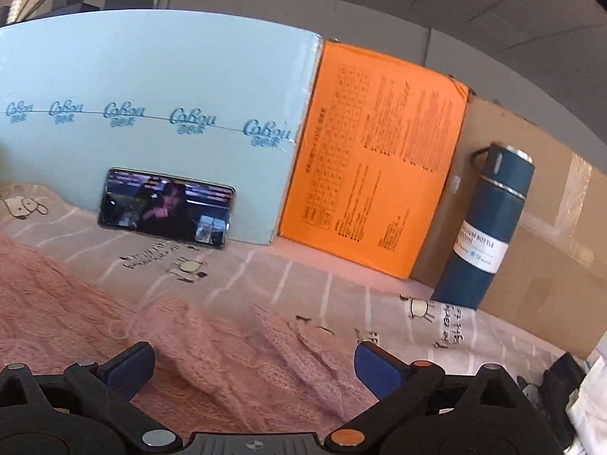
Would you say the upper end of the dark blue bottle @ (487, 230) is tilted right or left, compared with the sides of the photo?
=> right
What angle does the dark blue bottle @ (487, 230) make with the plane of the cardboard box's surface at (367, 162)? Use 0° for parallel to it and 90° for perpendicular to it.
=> 2 deg
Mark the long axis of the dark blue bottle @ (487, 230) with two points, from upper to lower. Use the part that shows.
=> (513, 147) and (450, 310)
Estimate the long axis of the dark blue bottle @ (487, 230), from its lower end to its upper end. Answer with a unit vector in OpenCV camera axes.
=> (0.25, -0.92, -0.32)
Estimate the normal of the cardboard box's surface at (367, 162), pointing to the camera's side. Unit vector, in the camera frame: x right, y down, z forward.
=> (-0.21, 0.23, -0.95)
